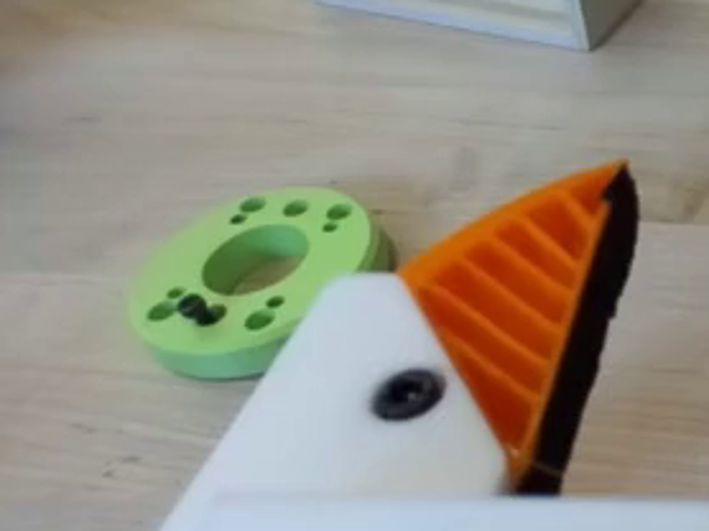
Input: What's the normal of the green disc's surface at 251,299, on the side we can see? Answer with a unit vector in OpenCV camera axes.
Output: (-0.32, -0.68, -0.66)
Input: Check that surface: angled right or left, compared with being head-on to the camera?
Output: Left.
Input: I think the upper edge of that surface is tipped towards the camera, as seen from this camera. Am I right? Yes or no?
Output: No.
